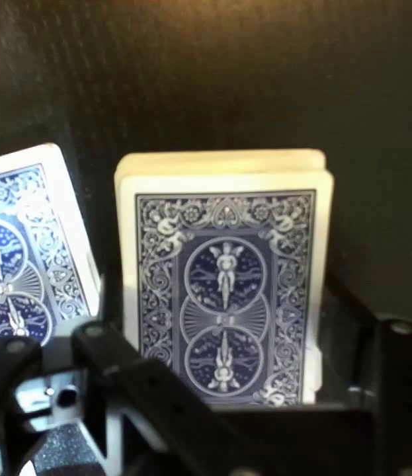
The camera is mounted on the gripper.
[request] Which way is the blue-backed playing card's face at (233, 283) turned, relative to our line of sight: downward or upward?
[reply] Down.
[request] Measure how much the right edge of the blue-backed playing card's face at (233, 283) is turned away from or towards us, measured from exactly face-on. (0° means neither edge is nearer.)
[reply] Away by 11°.
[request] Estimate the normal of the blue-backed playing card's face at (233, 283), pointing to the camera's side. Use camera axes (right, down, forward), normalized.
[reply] (0.14, 0.25, -0.96)
